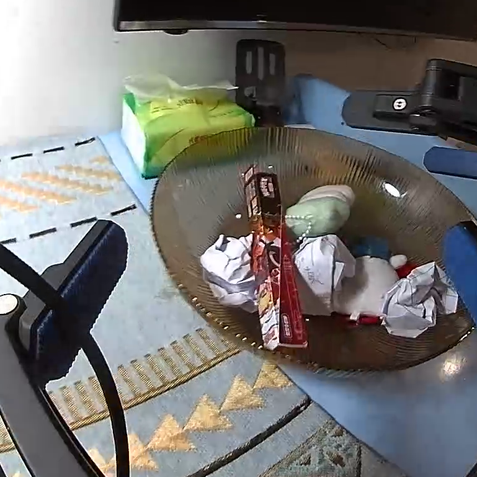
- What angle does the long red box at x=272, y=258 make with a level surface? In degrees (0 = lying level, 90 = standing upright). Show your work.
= Ends: upper x=259, y=165; lower x=285, y=351
Axis, lower to upper (right, down, forward): (-0.03, -0.74, 0.68)
Up: (0.13, -0.71, -0.70)
Result: 3°
